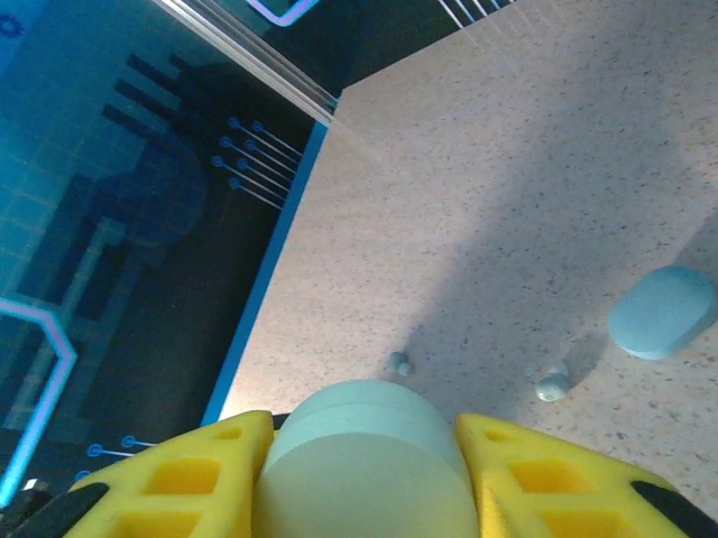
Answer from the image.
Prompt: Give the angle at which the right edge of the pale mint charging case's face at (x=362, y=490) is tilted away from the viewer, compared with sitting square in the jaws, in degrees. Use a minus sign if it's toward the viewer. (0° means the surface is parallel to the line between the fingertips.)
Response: -3

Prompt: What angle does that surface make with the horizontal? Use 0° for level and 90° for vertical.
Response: 51 degrees

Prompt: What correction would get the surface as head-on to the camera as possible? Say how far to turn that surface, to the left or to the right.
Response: turn it 4 degrees to the right

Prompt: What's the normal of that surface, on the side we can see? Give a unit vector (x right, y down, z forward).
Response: x=-0.07, y=-0.02, z=-1.00

